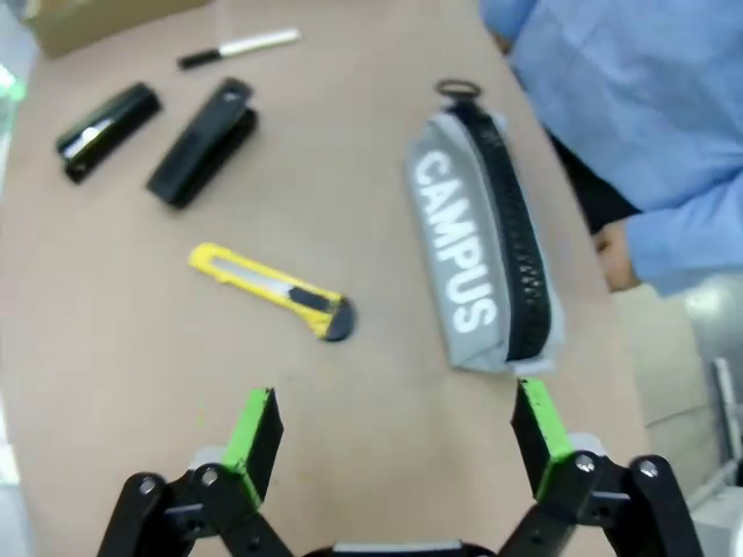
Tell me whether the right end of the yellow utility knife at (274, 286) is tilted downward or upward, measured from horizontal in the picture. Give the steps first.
Ends: right (355, 324); left (193, 248)
Result: Down
